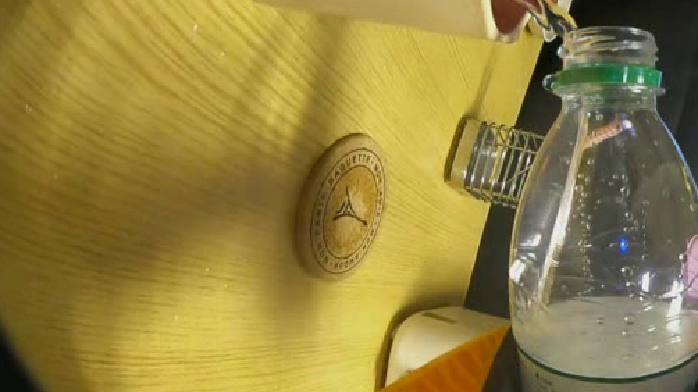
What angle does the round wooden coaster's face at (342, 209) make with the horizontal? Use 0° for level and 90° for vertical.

1°

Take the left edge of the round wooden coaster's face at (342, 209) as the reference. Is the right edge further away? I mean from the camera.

Yes

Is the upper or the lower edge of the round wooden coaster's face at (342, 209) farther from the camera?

The lower edge

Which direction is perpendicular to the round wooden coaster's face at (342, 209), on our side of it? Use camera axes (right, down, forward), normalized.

[0.81, 0.15, -0.56]

